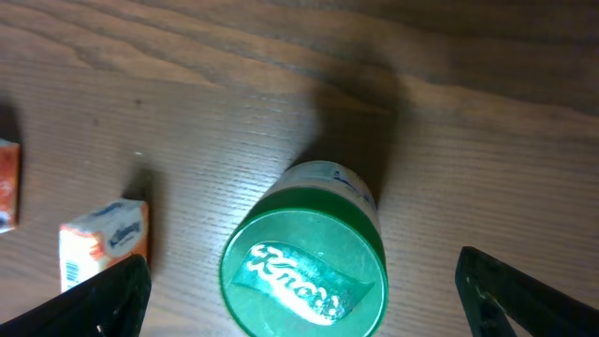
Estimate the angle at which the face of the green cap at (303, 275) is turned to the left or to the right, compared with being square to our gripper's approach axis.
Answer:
to the left by 9 degrees
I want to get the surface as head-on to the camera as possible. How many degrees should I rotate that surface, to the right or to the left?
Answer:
turn it to the right by 9 degrees
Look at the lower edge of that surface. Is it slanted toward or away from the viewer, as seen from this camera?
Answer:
away from the viewer
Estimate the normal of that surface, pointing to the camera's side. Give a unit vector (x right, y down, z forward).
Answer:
x=-0.14, y=0.19, z=-0.97
